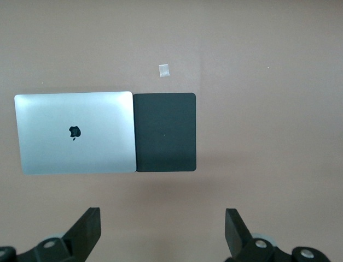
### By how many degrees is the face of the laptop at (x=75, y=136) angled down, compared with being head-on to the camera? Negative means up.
10

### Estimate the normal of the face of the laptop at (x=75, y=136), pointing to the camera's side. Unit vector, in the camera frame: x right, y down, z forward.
[-0.01, 0.13, -0.99]

